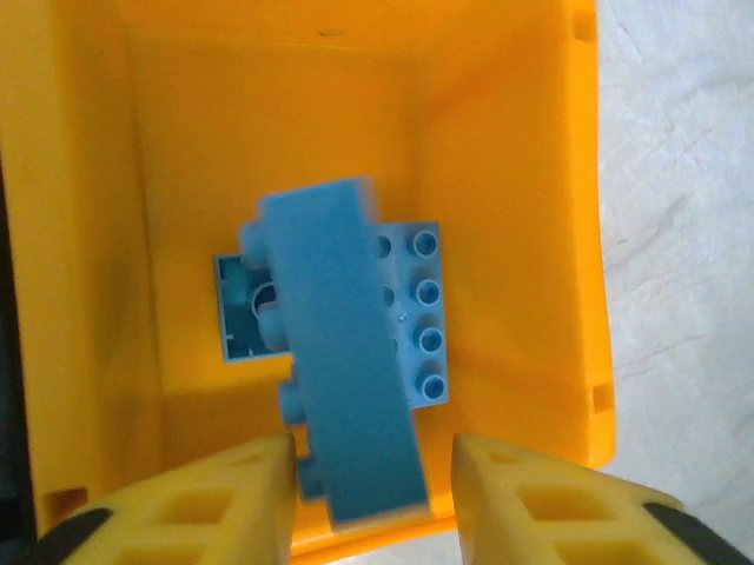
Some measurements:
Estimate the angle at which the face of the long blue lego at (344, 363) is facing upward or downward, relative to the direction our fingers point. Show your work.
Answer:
Normal (right, down, forward): x=0.03, y=0.02, z=-1.00
Fingers: x=-0.02, y=-0.44, z=0.90
Result: upward by 24°
